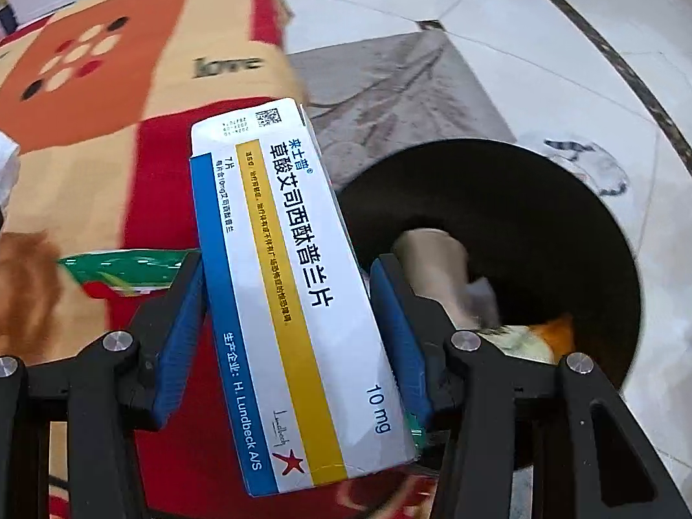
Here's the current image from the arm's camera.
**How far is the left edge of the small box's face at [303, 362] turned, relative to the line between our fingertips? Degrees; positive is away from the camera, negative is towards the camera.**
10

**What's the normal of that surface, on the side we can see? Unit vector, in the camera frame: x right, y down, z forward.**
[-0.04, -0.35, -0.94]

